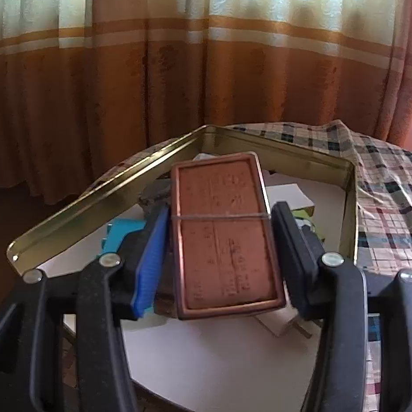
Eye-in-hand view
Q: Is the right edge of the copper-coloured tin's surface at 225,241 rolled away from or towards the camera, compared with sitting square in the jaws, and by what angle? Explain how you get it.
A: Normal (right, down, forward): x=-0.11, y=-0.46, z=-0.88
Line between the fingertips: x=1.00, y=0.01, z=-0.04
Result: 5° towards
